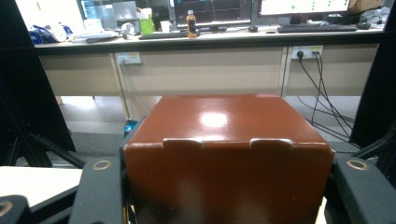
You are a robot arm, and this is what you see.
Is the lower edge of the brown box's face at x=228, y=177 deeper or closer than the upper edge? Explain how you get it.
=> Normal (right, down, forward): x=-0.05, y=0.29, z=-0.96
Result: Deeper
